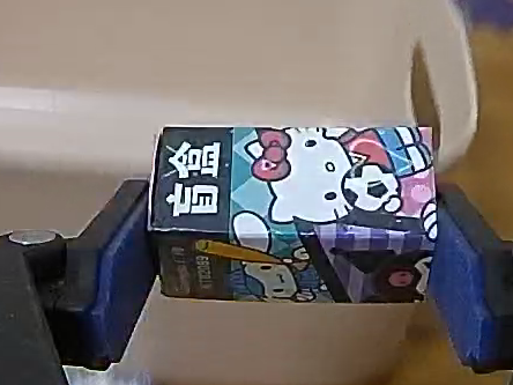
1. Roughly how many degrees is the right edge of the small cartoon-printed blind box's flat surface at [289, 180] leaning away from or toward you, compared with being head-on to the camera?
0°
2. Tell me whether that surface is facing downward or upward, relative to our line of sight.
Upward
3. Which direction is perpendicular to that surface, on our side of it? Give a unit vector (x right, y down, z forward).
[-0.03, -0.63, -0.78]
